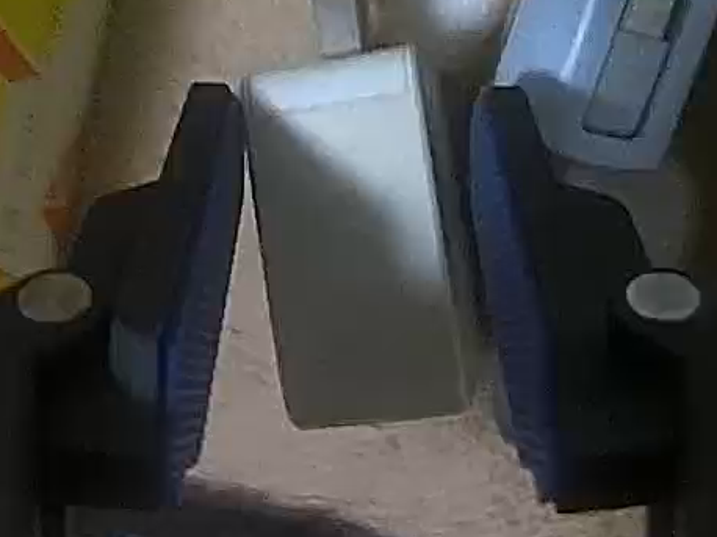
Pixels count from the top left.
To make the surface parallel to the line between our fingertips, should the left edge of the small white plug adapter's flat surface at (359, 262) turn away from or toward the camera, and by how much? turn it 10° toward the camera
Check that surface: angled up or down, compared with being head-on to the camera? down
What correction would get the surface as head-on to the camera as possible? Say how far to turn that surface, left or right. turn it 9° right
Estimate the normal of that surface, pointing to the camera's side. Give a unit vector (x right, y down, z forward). (-0.16, 0.24, -0.96)
